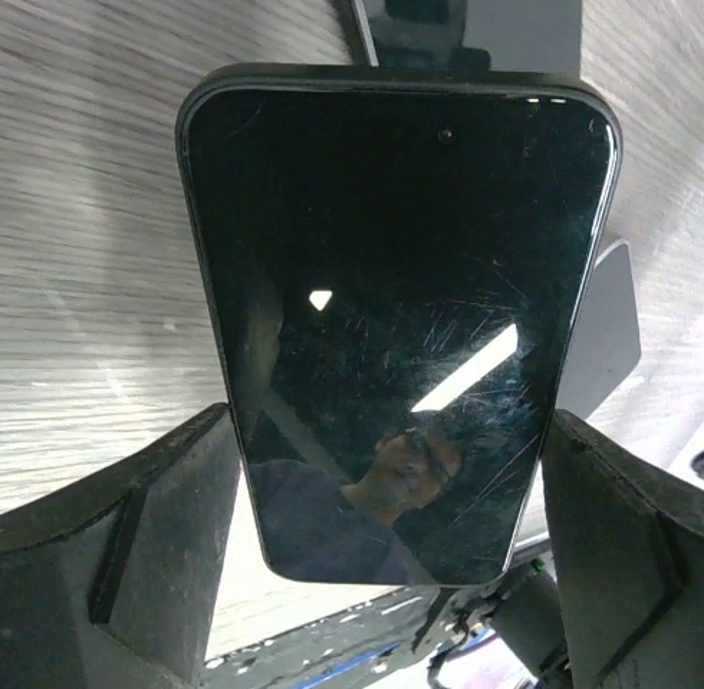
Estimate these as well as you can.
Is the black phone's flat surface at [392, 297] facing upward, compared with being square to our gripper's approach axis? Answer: Yes.
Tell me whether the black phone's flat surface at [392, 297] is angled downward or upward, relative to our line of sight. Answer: Downward.
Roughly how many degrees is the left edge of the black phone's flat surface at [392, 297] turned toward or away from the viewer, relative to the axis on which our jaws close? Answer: 0 degrees.
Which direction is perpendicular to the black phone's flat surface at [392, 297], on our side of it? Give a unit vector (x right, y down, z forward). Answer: [-0.05, 0.65, -0.75]
